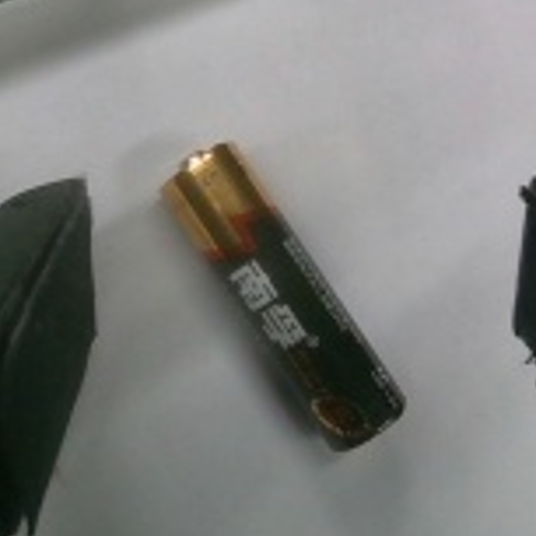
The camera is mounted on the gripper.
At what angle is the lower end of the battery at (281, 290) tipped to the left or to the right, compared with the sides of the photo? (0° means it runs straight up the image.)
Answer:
right by 33°
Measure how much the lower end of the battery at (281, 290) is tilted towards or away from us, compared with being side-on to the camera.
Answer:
away by 4°
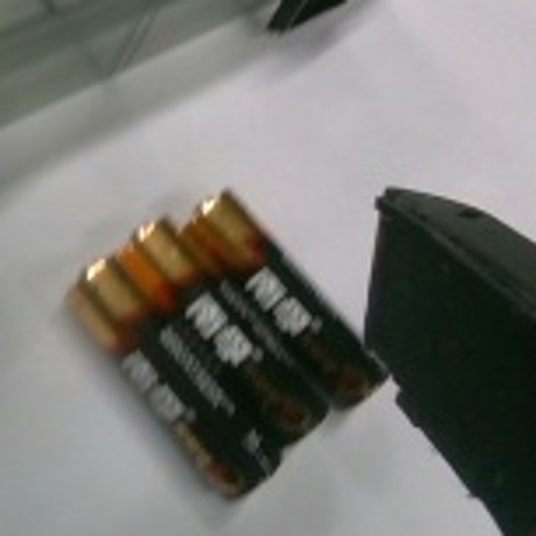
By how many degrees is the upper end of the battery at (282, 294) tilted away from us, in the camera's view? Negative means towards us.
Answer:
-5
